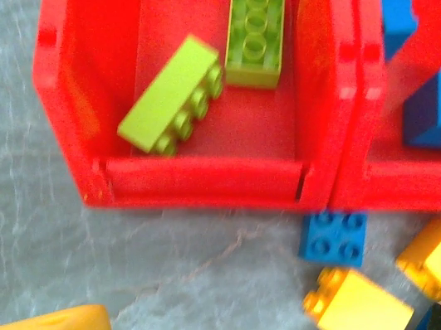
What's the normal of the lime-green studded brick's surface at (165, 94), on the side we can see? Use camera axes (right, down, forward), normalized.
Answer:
x=-0.01, y=-0.27, z=-0.96
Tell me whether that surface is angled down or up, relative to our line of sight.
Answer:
Up.
